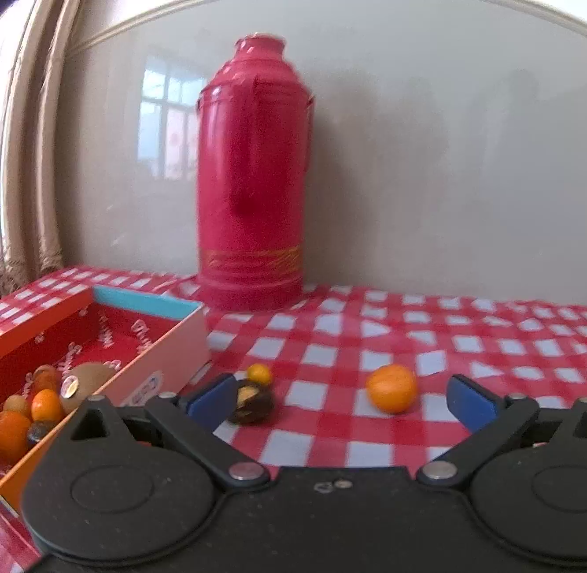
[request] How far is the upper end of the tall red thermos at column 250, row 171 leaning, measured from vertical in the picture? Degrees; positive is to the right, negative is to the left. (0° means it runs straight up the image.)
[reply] 2
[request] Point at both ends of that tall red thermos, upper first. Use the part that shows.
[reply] column 262, row 33 and column 251, row 312
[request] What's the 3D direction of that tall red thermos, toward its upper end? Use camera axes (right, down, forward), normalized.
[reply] (0.01, -0.93, -0.38)
